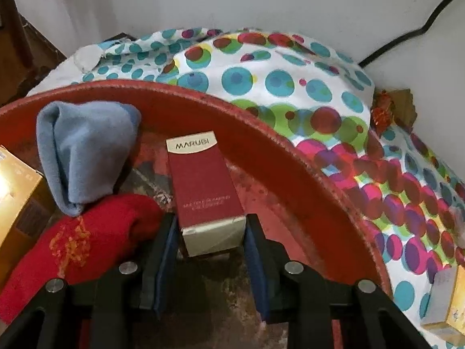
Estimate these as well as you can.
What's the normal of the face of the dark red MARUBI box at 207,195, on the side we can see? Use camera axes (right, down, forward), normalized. [0.02, -0.73, -0.69]
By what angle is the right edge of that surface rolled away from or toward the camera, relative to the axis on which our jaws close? 2° toward
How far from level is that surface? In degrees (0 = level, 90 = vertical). 20°
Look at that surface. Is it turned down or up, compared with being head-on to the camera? up
